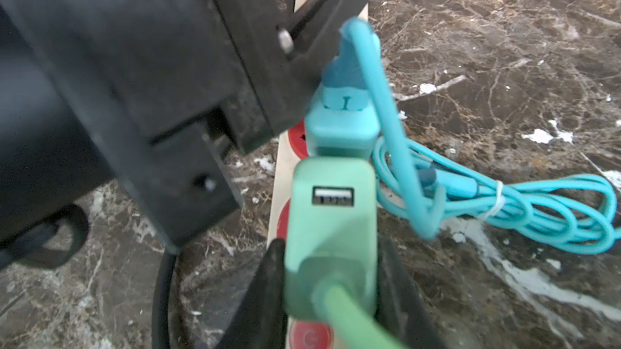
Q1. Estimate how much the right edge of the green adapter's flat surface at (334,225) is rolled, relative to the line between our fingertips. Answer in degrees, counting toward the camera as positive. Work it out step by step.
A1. Normal (right, down, forward): (-0.05, -0.12, -0.99)
Line between the fingertips: (1.00, 0.02, -0.07)
Result: -1

